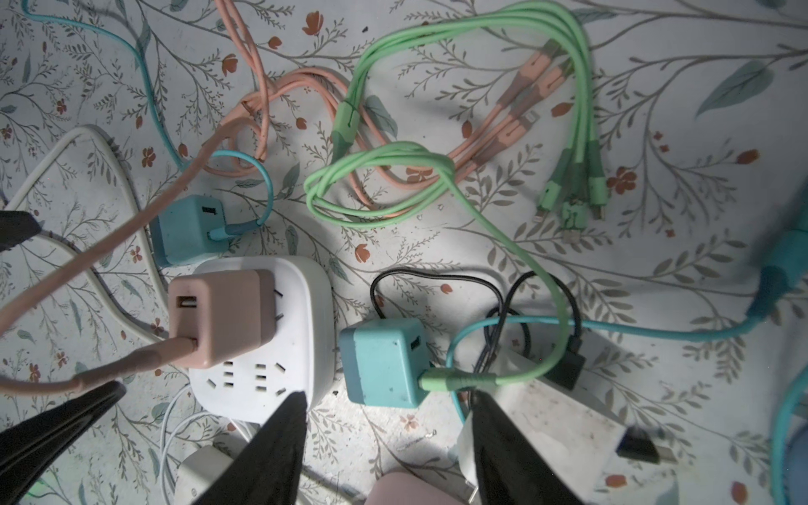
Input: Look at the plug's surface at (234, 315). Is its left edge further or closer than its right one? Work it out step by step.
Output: Normal (right, down, forward): (0.97, -0.04, -0.24)
Result: closer
